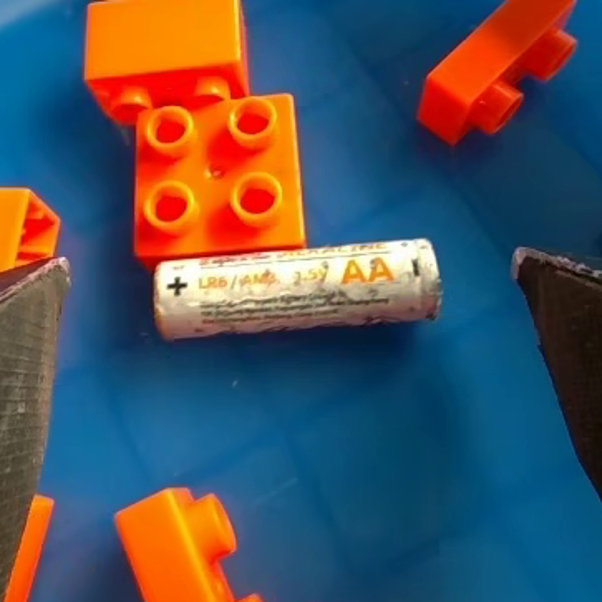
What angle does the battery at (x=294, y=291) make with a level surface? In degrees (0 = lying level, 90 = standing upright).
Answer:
2 degrees.
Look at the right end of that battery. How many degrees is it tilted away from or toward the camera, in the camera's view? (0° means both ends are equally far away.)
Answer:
0 degrees.
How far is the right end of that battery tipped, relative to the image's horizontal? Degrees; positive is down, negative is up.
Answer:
-5
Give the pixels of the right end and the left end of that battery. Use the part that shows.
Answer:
(x=440, y=278) and (x=154, y=303)
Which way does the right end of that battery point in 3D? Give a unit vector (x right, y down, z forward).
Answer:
(1.00, -0.09, 0.01)
